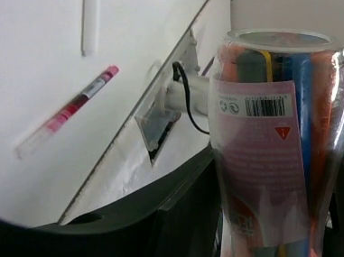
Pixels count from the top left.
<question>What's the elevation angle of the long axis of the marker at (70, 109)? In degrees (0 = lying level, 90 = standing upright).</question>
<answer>2 deg.</answer>
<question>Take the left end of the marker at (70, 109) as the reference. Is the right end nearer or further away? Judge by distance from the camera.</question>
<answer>Further away.</answer>
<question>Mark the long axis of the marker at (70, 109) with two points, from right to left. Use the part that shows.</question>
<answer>(116, 66) and (18, 156)</answer>
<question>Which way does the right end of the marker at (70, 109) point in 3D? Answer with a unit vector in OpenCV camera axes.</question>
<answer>(0.43, -0.66, 0.61)</answer>
